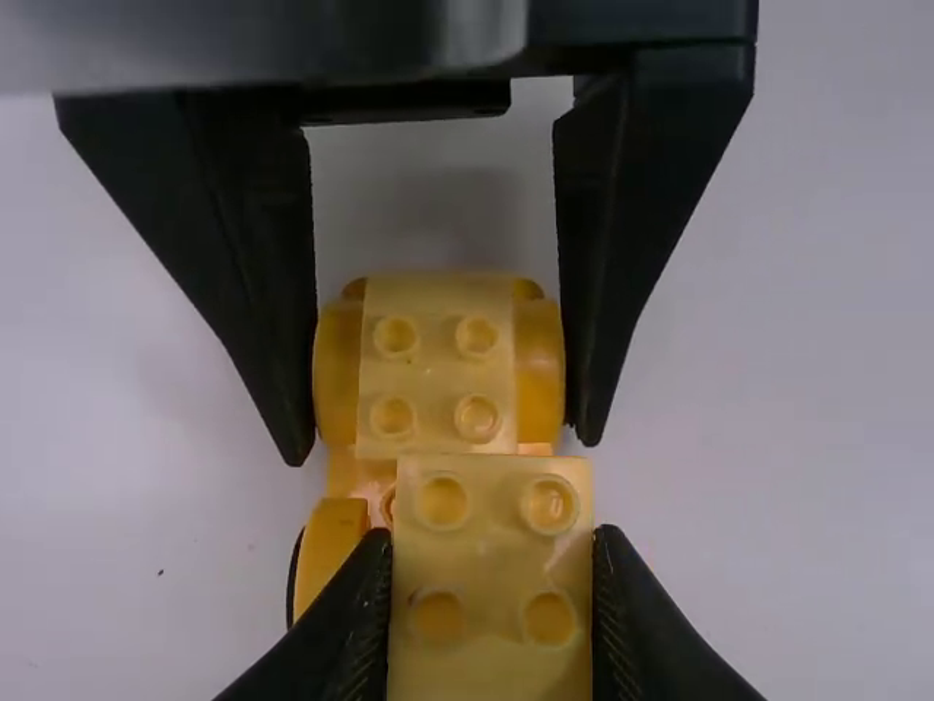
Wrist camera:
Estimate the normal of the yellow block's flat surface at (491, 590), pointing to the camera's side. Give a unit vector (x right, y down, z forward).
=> x=-0.03, y=-0.29, z=-0.96
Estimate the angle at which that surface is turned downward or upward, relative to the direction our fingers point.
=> upward by 42 deg
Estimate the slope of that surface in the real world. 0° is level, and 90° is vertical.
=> 1 deg
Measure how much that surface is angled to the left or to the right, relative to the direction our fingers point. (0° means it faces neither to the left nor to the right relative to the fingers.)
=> 0 deg
